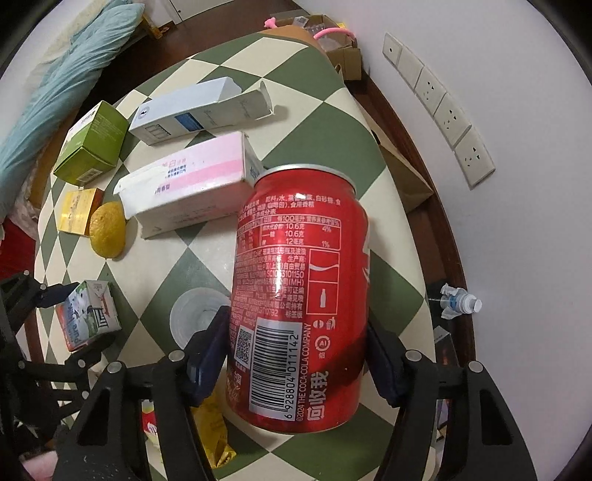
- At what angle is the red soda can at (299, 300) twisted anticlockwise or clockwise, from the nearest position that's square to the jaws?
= clockwise by 7°
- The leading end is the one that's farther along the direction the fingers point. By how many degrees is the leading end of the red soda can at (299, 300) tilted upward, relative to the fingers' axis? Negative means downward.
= 64
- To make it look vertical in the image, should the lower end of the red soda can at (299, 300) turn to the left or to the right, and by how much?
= turn it to the right by 7°
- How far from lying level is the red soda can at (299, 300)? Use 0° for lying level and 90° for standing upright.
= 3°
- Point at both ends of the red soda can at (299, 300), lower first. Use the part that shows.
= (282, 433) and (314, 164)
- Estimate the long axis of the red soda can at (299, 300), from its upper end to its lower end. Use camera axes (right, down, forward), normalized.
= [-0.12, 0.96, -0.25]
